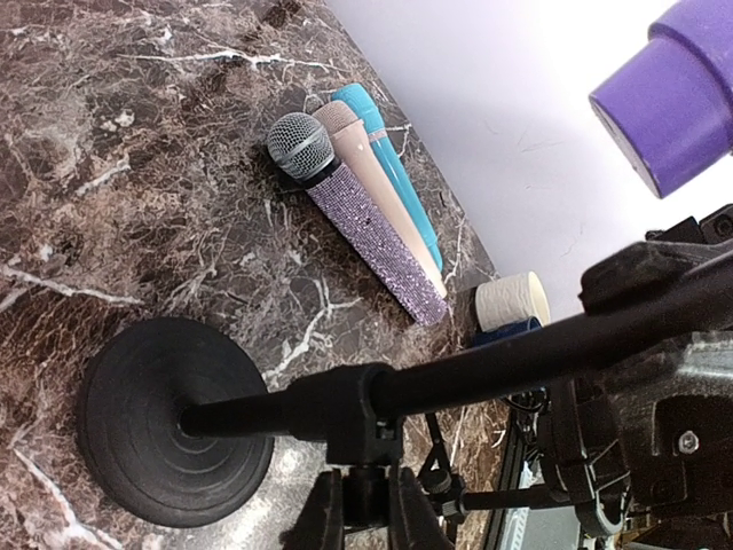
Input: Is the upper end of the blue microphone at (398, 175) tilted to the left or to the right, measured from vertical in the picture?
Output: Left
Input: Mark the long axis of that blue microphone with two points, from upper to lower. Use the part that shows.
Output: (351, 83) and (443, 269)
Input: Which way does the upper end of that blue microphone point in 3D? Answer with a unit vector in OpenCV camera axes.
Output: x=-0.45, y=-0.87, z=-0.22
